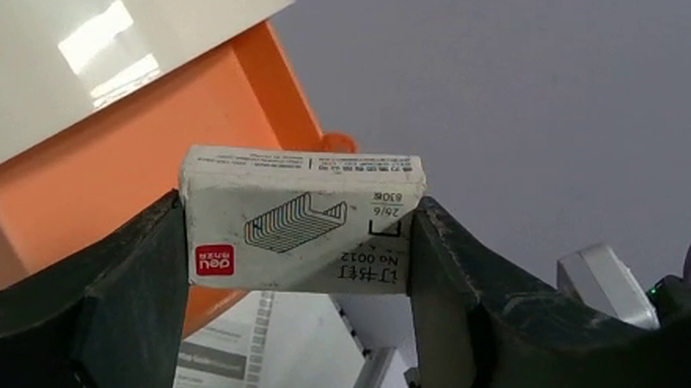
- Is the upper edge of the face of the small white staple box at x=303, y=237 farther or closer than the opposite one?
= closer
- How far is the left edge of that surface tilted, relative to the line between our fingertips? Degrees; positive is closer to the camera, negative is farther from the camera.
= -2
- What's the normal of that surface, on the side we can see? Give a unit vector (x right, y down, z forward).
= [-0.01, 0.46, -0.89]
